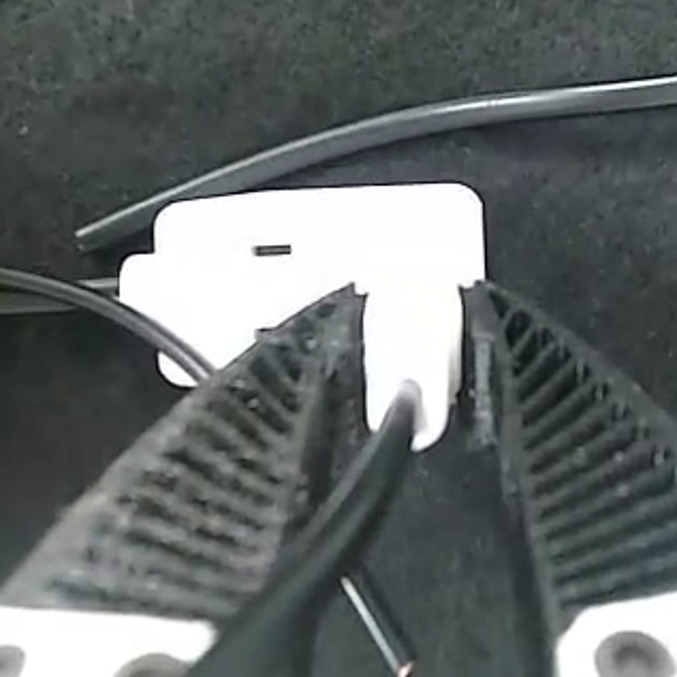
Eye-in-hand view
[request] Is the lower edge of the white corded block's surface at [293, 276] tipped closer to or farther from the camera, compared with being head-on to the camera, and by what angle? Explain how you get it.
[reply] Normal (right, down, forward): [-0.20, -0.02, -0.98]
Result: closer by 5 degrees
